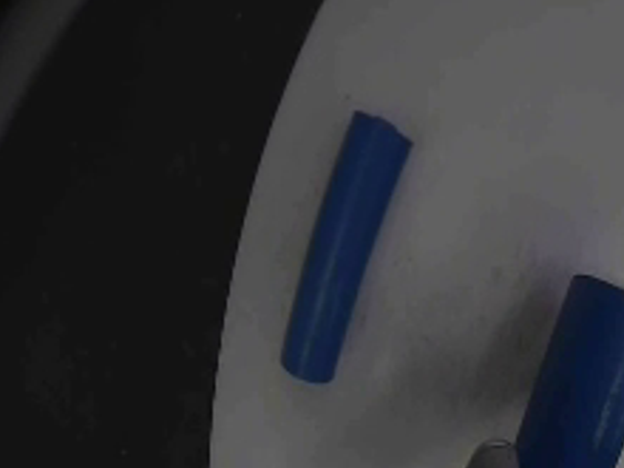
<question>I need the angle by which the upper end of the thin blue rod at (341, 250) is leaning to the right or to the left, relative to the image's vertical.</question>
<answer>To the right by 19 degrees</answer>
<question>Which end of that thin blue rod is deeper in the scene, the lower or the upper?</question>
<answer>The lower end</answer>
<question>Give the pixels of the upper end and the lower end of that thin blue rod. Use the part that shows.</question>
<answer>(391, 123) and (303, 379)</answer>
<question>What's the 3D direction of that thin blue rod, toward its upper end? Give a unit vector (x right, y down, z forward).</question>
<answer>[0.35, -0.93, -0.14]</answer>
